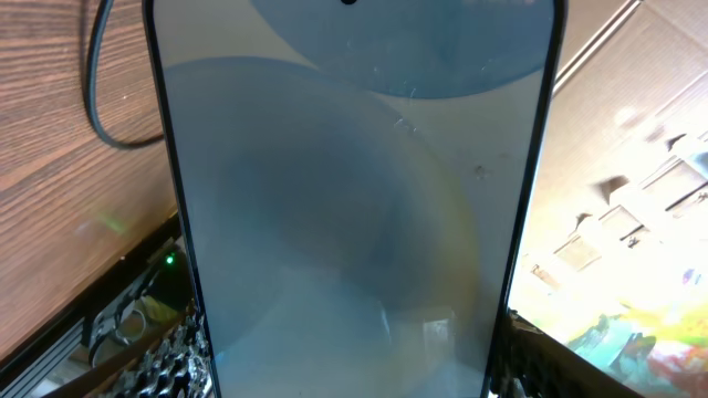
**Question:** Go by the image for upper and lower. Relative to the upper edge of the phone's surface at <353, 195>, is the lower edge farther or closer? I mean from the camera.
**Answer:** farther

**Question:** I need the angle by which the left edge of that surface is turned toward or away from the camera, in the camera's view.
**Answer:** away by 3°

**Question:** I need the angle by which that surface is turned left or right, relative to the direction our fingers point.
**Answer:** left by 3°

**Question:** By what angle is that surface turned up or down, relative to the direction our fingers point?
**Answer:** up by 6°

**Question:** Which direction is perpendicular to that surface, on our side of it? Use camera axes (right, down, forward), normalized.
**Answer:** [-0.05, 0.35, -0.94]

